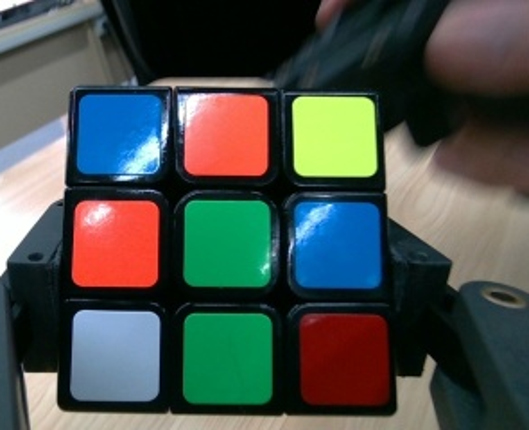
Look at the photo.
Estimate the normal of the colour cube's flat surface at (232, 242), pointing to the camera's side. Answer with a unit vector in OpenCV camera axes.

x=0.19, y=-0.04, z=-0.98

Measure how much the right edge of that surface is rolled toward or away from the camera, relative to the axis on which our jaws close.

Toward by 3 degrees.

